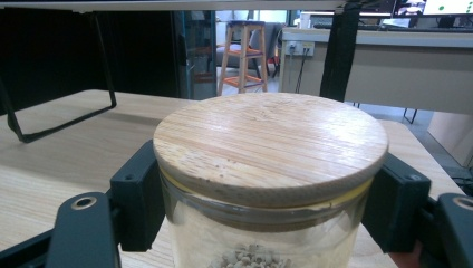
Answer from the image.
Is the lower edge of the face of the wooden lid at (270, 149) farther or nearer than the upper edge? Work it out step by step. Normal (right, down, forward): [-0.02, -0.88, -0.47]
Result: nearer
